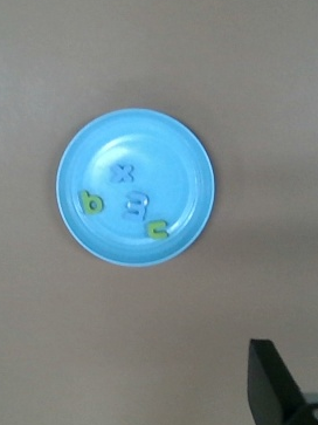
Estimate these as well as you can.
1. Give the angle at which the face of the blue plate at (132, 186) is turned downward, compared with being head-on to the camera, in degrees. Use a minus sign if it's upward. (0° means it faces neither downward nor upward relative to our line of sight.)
6
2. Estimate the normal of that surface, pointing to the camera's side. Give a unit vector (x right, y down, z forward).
x=0.03, y=0.16, z=-0.99
